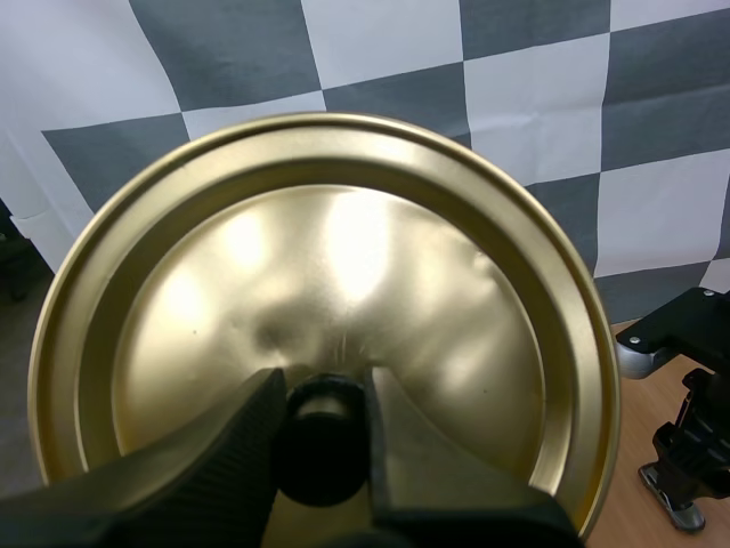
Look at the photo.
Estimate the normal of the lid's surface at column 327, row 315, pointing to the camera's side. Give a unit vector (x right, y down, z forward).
[-0.03, 0.01, -1.00]

